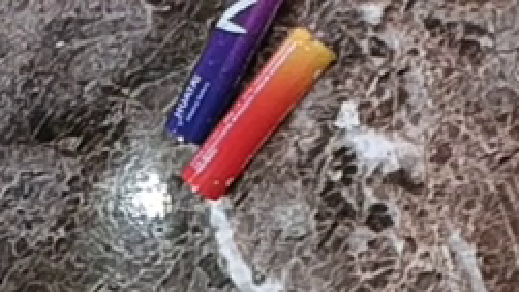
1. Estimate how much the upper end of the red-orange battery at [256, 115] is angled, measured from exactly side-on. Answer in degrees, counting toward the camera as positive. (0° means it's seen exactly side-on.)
2
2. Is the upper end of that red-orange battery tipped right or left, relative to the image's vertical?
right
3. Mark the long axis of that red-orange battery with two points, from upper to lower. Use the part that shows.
[317, 39] and [196, 191]
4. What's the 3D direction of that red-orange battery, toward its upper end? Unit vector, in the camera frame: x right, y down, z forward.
[0.62, -0.78, -0.07]
